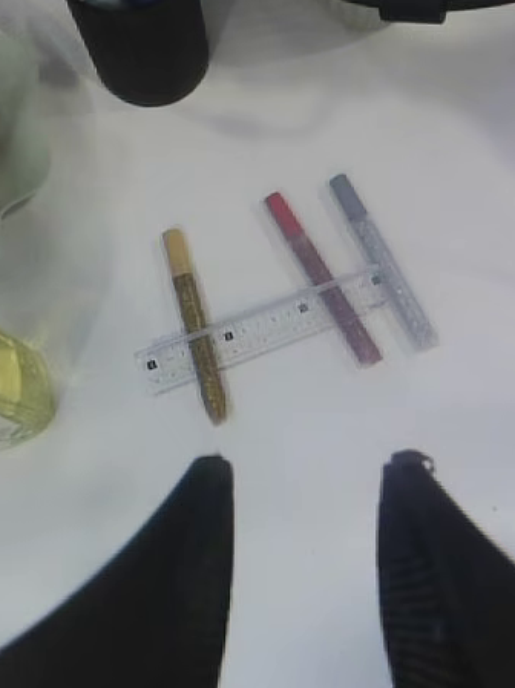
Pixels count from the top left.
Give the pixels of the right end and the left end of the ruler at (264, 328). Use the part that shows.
(385, 282) and (141, 374)
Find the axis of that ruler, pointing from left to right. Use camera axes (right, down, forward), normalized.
[0.93, -0.36, 0.05]
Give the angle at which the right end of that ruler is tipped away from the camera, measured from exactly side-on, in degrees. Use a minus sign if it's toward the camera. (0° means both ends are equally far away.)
4
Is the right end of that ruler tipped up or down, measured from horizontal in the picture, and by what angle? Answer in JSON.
{"direction": "up", "degrees": 21}
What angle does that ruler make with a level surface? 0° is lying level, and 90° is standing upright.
1°
